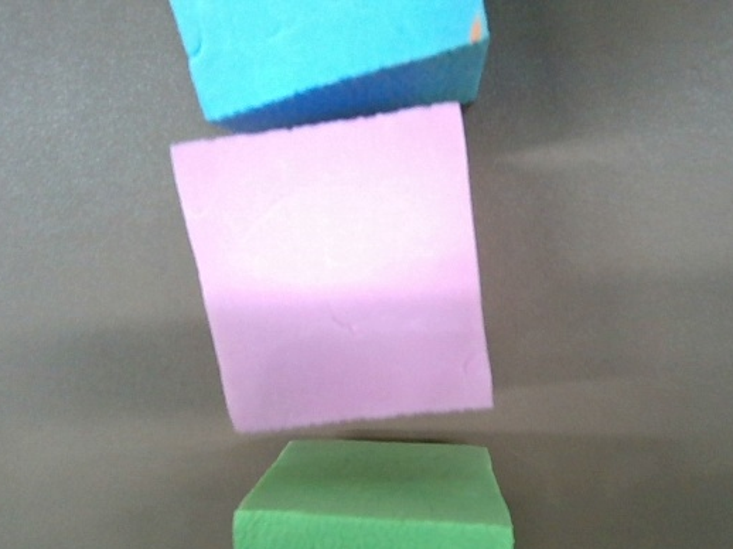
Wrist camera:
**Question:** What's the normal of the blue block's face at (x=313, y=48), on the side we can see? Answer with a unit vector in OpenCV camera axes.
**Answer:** (-0.12, 0.17, -0.98)

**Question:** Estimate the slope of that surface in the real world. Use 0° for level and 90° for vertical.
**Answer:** 3 degrees

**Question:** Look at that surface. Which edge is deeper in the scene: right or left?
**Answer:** left

